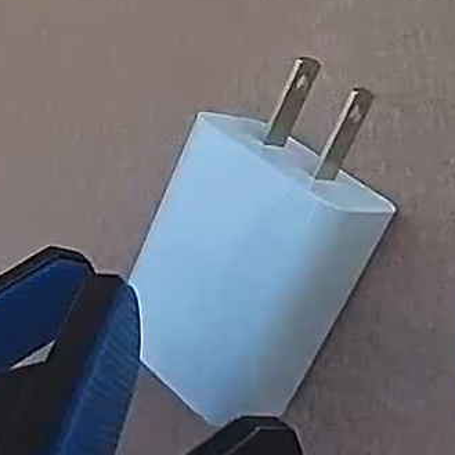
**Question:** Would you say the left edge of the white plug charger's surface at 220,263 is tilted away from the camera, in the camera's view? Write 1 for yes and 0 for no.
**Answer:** 1

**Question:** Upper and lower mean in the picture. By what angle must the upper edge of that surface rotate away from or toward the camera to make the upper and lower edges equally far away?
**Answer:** turn it 4 deg away from the camera

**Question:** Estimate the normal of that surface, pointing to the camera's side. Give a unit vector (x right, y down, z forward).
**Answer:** (-0.62, 0.02, -0.78)

